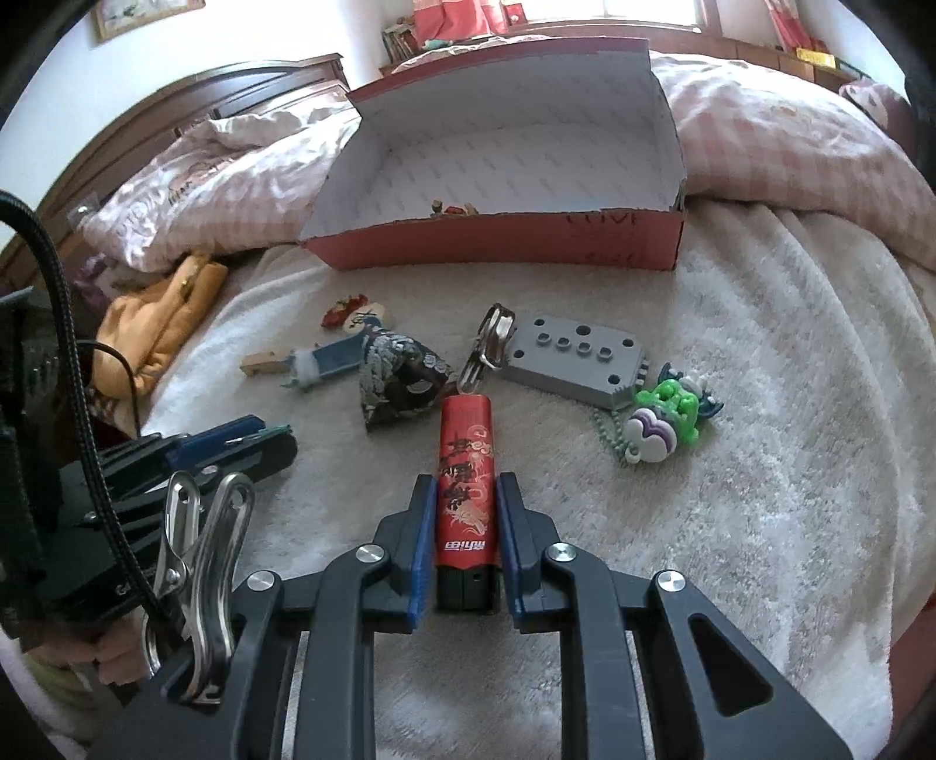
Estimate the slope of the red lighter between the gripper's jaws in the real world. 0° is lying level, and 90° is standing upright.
3 degrees.
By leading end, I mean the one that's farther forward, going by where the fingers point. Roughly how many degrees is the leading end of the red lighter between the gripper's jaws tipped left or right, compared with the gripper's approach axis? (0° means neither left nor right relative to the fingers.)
0 degrees.
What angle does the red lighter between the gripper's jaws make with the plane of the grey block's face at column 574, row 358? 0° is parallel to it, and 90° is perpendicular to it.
1 degree.
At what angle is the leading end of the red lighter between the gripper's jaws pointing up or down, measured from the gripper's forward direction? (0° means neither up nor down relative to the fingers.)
Up by 34 degrees.
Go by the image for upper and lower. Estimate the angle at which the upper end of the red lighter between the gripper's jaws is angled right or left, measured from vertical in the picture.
0 degrees.
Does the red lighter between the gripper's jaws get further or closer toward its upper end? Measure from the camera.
Further.
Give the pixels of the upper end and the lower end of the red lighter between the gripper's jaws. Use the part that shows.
column 467, row 394 and column 466, row 612
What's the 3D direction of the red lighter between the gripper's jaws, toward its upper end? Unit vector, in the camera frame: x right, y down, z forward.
(0.00, -0.73, 0.69)
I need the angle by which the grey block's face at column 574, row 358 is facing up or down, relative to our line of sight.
Up by 44 degrees.
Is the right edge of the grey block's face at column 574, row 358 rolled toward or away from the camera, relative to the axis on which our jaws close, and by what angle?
Toward the camera by 14 degrees.
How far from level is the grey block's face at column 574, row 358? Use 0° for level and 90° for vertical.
2 degrees.
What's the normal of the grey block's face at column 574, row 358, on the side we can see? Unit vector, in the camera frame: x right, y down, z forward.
(-0.25, -0.65, -0.72)
